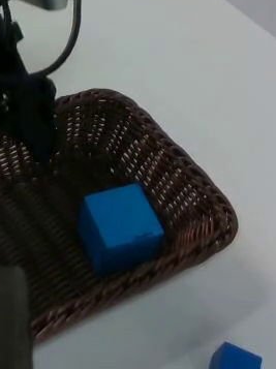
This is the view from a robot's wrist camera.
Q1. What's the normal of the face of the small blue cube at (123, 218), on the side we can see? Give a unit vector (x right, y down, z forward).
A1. x=0.22, y=-0.57, z=-0.79

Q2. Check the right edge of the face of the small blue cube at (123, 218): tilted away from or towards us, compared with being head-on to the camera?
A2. away

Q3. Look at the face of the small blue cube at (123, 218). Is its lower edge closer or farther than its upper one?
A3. closer

